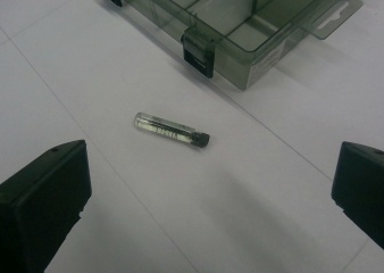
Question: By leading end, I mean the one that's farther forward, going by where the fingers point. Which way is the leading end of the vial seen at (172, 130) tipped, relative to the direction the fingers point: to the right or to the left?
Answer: left

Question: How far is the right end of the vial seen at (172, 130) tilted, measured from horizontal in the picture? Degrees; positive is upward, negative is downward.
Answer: -18

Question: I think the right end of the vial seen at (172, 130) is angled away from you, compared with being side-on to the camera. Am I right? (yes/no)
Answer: no

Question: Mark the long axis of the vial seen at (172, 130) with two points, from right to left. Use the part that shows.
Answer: (208, 142) and (135, 117)

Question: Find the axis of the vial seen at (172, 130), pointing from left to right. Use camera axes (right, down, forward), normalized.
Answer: x=0.91, y=0.30, z=-0.29

